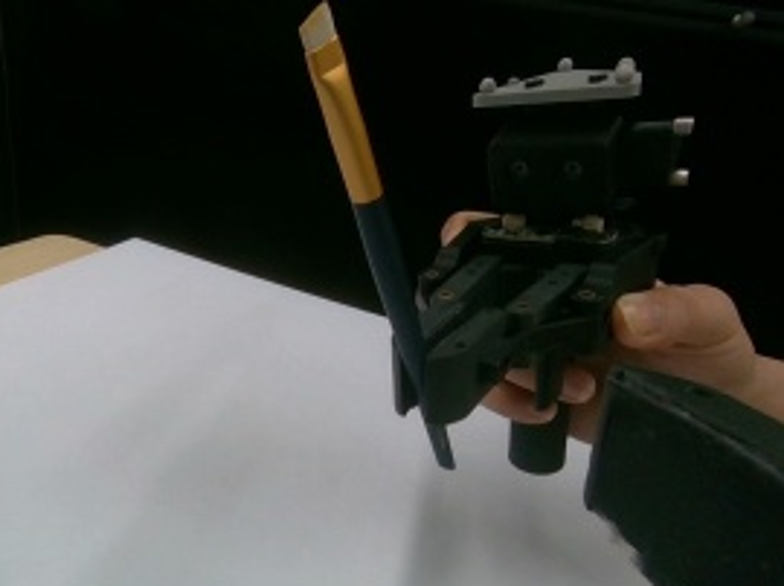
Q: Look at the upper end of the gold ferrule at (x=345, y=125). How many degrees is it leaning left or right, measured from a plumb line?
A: 31° left.
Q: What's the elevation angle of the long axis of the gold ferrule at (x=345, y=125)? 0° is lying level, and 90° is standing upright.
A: 57°.
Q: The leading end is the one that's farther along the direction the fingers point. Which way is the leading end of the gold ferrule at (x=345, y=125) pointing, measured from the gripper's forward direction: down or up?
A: Down.
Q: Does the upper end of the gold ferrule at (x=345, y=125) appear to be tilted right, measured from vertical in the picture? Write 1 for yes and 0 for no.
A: 0
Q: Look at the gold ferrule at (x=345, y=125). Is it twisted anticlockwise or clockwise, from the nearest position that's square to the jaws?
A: Anticlockwise.
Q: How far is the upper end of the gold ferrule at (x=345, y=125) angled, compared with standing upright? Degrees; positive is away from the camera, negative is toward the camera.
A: -16
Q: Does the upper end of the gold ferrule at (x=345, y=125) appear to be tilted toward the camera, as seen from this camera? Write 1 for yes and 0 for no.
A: 1
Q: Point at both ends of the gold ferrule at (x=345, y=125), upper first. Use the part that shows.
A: (x=321, y=45) and (x=369, y=201)
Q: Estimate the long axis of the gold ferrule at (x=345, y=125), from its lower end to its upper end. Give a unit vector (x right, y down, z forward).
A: (-0.25, -0.81, -0.54)
